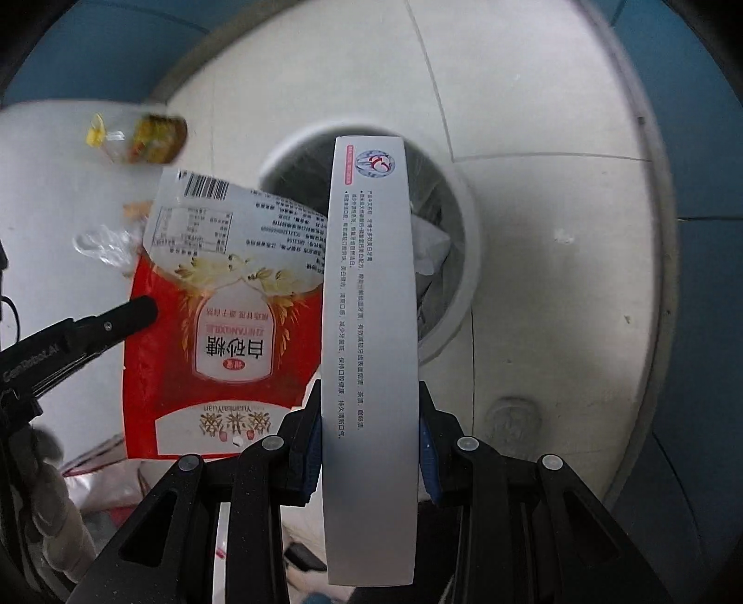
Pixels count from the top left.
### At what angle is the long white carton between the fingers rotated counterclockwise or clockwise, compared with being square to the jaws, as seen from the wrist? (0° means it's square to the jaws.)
CW by 1°

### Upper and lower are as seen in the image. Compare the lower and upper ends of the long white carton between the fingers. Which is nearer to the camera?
Lower

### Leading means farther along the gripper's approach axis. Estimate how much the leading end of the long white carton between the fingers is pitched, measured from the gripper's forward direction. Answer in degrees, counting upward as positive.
58

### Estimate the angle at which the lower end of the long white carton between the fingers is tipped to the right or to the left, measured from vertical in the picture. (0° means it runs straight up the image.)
Left by 1°

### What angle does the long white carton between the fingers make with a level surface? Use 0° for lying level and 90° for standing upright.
31°

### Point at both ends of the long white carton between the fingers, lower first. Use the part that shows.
(369, 585) and (374, 136)

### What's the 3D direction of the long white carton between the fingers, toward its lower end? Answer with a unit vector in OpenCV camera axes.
[-0.01, 0.94, -0.33]

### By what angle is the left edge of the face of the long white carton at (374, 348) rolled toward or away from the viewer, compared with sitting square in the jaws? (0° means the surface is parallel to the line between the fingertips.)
Toward by 3°

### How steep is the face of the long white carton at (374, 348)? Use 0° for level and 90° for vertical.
41°

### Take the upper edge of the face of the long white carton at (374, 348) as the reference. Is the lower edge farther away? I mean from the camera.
No

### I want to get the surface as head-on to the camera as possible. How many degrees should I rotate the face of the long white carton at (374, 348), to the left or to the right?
Turn it left by 4°

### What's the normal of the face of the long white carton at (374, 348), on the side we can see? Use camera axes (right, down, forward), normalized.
[0.06, -0.33, -0.94]

